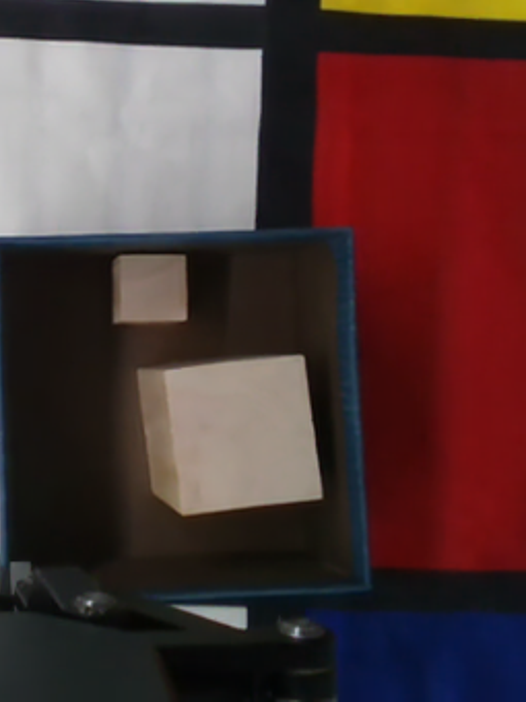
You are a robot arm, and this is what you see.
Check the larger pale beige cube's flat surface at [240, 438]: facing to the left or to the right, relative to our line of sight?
To the right
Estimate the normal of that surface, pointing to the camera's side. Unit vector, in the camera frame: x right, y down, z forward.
[0.28, -0.03, -0.96]
